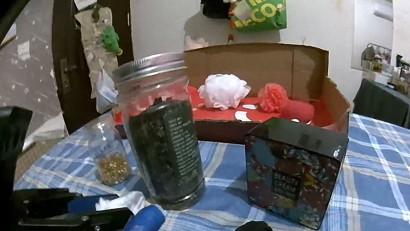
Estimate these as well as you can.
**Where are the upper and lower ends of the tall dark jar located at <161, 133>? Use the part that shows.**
<146, 57> and <185, 208>

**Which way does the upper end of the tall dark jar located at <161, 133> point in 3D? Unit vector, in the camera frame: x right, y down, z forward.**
[-0.15, -0.94, -0.30]

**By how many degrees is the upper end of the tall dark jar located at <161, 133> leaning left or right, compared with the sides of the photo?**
Left by 14°

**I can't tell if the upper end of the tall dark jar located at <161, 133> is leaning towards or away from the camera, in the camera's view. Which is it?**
Towards

